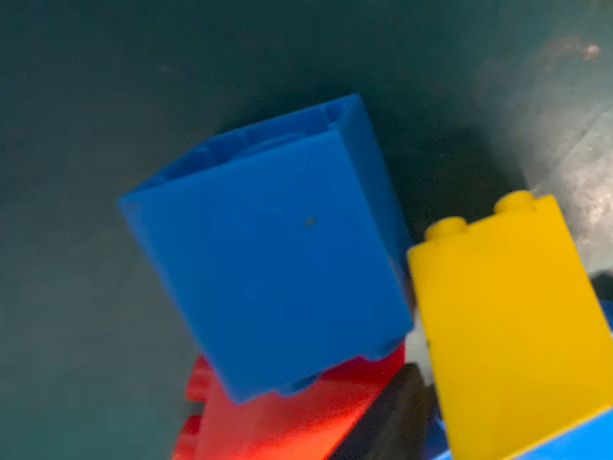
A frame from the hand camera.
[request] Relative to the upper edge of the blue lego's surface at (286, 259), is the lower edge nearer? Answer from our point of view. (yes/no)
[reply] No.
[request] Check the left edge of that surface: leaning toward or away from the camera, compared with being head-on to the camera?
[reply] Away.
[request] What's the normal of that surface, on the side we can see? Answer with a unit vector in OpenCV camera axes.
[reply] [-0.18, 0.43, -0.88]
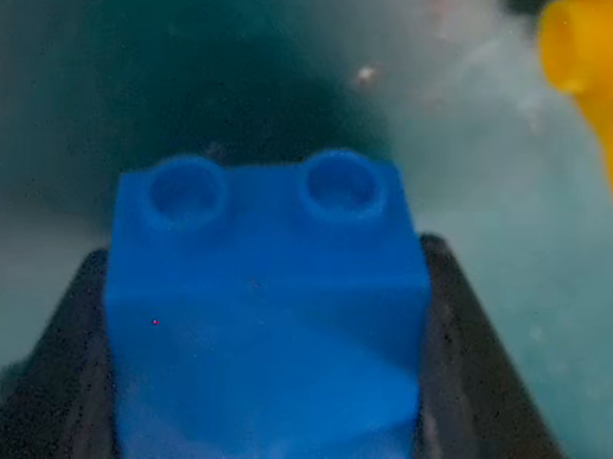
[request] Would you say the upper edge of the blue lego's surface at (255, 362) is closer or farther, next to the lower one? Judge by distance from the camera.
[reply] Closer.
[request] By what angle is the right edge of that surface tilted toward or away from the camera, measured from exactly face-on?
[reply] 4 deg away.
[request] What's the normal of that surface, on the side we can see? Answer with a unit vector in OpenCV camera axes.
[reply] [0.10, 0.65, -0.75]
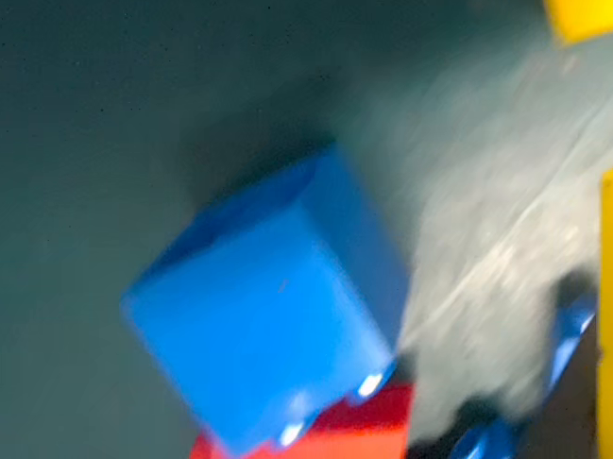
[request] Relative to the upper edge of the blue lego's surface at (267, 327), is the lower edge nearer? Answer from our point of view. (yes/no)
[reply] No.
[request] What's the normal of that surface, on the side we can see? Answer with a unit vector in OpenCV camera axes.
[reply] [-0.21, 0.42, -0.88]
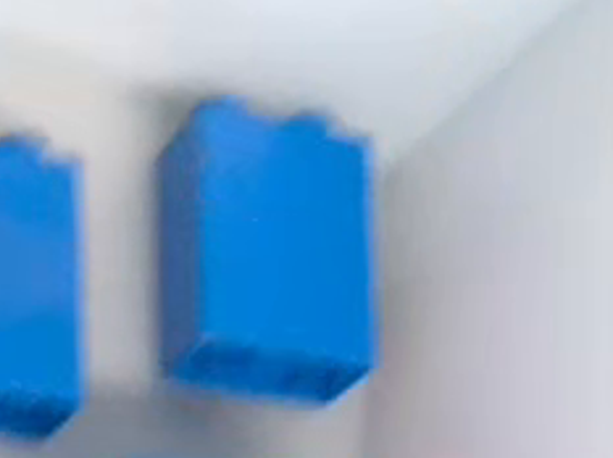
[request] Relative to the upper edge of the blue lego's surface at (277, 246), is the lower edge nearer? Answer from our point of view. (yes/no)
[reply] Yes.
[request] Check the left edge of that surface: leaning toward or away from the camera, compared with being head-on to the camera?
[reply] Toward.
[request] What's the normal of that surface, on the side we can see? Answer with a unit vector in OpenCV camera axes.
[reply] [0.49, -0.40, -0.77]
